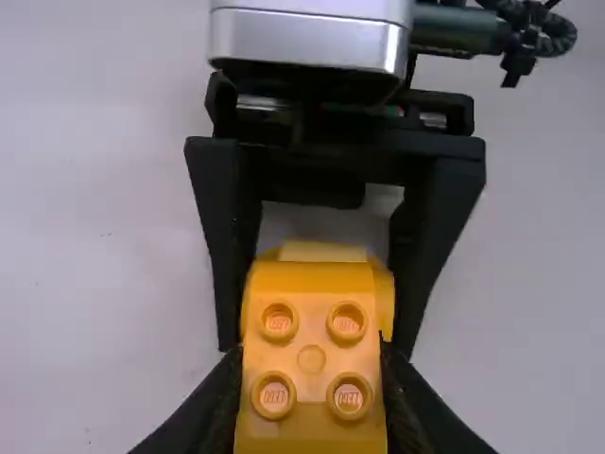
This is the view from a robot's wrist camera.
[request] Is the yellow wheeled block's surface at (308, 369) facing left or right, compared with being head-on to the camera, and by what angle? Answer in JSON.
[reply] {"direction": "left", "degrees": 1}
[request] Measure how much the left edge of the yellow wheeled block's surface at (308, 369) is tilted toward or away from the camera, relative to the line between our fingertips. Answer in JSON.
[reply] {"direction": "away", "degrees": 1}
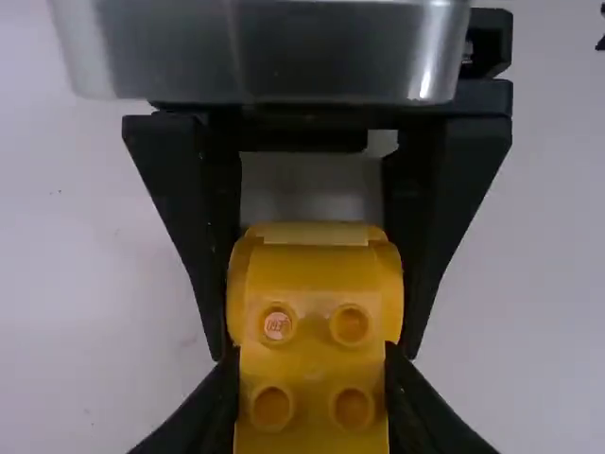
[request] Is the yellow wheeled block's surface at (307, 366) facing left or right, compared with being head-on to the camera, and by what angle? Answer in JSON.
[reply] {"direction": "left", "degrees": 1}
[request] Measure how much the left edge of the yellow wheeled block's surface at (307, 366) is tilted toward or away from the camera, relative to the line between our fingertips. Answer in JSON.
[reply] {"direction": "away", "degrees": 1}
